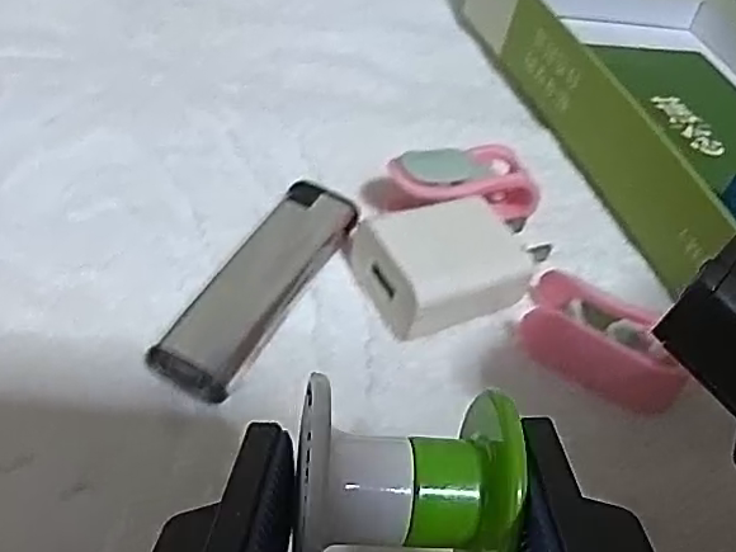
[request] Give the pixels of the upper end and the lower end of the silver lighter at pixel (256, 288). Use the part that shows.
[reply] (335, 188) and (178, 390)
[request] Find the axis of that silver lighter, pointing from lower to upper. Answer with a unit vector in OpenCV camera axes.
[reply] x=0.39, y=-0.62, z=0.68
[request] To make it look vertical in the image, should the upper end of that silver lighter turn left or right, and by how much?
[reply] Turn it 38° left.
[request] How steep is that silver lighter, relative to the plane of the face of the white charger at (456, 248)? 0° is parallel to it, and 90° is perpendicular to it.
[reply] 1°.
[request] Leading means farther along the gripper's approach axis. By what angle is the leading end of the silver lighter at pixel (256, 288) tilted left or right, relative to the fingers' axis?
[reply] 24° right.
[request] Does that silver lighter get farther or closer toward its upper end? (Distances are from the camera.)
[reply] Farther.
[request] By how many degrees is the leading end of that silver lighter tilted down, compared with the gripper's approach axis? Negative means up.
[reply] -24
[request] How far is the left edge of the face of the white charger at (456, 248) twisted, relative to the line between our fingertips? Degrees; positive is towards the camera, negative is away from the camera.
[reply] 12
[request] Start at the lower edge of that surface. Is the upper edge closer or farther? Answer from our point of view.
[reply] Farther.
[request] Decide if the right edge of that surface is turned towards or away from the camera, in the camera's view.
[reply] Away.
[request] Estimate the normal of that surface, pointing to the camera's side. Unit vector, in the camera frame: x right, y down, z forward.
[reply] x=0.20, y=-0.68, z=-0.70
